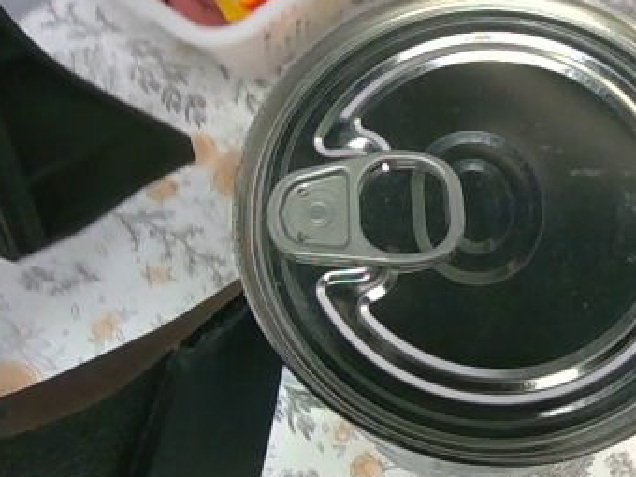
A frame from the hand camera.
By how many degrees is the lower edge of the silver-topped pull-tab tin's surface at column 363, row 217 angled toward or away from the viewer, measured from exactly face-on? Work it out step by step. Normal (right, down, forward): x=0.04, y=-0.07, z=-1.00
Result: Toward the viewer by 5°.
